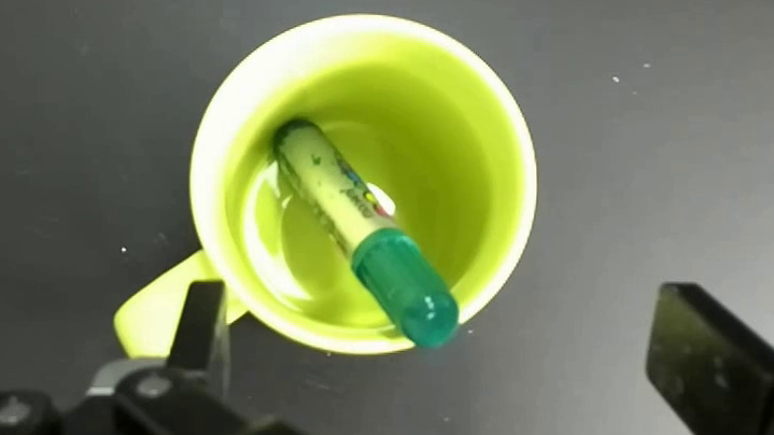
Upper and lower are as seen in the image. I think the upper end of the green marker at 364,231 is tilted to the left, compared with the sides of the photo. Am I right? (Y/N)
Y
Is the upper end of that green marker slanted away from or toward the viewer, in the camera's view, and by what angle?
away from the viewer by 56 degrees
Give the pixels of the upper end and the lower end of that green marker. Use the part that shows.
286,123 and 443,343
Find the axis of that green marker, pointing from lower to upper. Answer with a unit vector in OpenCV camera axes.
(-0.37, -0.47, 0.80)
